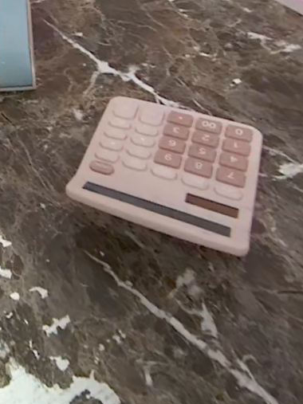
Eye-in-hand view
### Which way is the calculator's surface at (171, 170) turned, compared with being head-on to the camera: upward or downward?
Up.

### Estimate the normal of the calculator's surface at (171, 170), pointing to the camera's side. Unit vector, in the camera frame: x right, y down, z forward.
(0.13, -0.68, -0.72)

